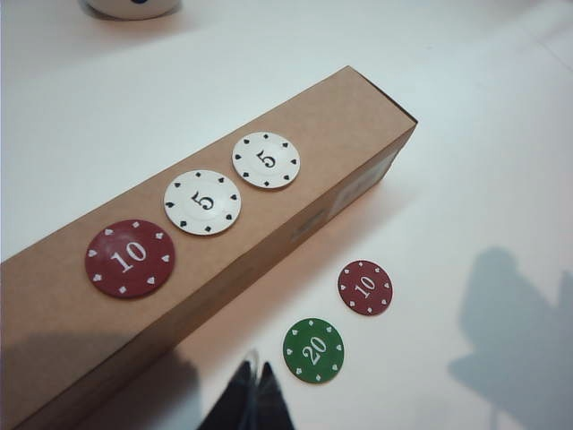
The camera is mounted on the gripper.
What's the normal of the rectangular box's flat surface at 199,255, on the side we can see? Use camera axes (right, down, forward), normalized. (0.18, -0.46, -0.87)
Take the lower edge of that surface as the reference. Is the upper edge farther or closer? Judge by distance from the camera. Farther
